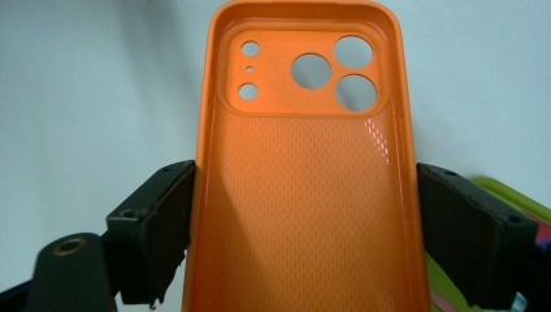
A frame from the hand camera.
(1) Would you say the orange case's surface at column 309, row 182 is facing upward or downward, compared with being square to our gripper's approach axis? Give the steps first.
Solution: Normal (right, down, forward): (-0.02, -0.22, -0.97)
Fingers: (0.00, -0.31, 0.95)
Result: up
